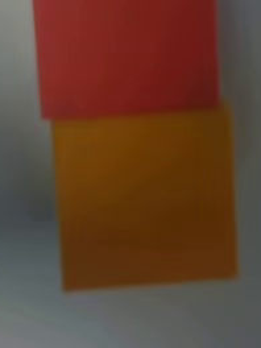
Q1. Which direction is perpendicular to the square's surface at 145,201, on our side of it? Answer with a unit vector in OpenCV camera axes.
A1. (0.08, 0.23, -0.97)

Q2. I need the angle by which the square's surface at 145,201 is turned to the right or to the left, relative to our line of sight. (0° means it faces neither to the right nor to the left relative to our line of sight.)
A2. 6° to the right

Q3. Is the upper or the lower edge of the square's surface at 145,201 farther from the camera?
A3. the lower edge

